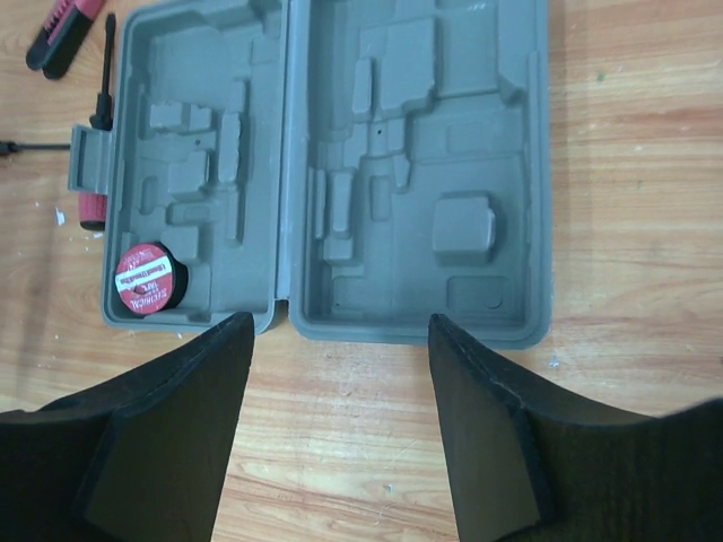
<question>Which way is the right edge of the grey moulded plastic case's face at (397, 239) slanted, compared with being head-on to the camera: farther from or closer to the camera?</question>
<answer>Closer to the camera.</answer>
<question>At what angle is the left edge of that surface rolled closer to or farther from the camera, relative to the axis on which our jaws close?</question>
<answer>Farther from the camera by 20°.</answer>
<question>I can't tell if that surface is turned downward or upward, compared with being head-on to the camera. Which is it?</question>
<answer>Upward.</answer>
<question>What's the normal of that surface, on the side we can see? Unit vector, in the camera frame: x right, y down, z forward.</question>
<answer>(-0.33, -0.08, -0.94)</answer>
